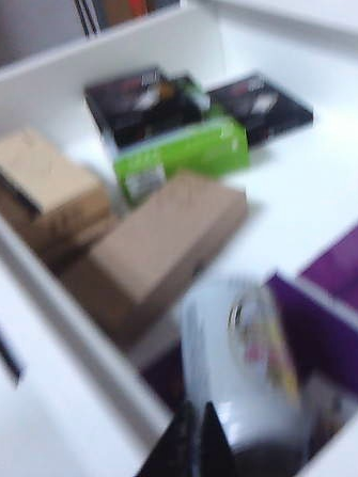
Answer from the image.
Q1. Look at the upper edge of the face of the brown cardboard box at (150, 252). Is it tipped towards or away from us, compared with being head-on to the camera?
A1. away from us

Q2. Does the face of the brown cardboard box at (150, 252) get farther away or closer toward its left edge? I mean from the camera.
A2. farther away

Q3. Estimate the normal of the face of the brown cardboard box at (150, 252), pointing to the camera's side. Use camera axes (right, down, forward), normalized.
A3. (-0.18, -0.72, -0.67)

